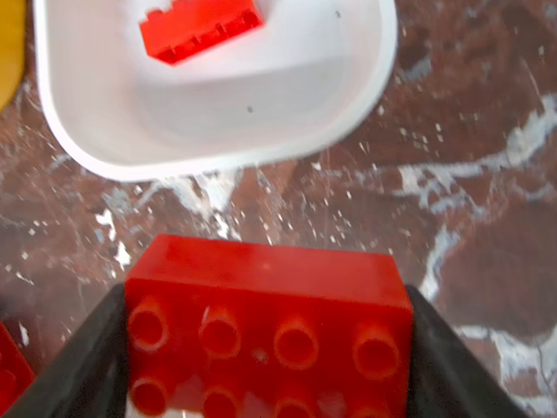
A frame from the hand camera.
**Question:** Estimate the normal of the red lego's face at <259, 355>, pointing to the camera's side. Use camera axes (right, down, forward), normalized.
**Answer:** x=-0.06, y=0.33, z=-0.94

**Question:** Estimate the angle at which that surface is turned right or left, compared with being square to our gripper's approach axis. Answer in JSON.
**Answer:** {"direction": "left", "degrees": 8}

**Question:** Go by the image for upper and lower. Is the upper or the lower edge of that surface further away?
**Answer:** The lower edge.

